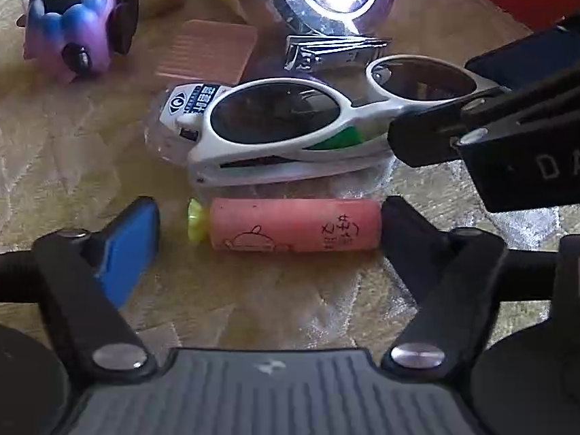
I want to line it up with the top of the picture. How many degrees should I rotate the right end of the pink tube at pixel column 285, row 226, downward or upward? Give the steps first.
Ends: right column 383, row 225; left column 188, row 224
Result: 0 degrees.
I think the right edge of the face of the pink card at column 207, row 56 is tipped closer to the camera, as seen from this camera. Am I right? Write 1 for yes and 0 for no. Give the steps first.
Normal (right, down, forward): x=-0.11, y=-0.57, z=-0.81
Result: 1
